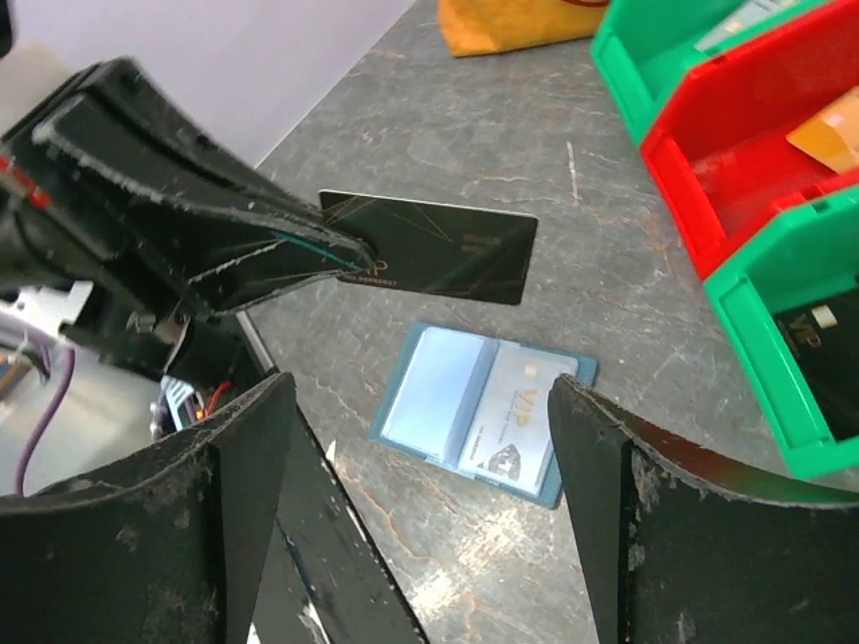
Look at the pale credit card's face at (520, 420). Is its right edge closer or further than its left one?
Closer
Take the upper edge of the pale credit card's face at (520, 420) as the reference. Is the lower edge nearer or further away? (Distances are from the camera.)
Nearer
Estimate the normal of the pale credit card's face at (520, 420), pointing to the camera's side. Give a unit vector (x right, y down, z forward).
(-0.45, -0.40, -0.80)
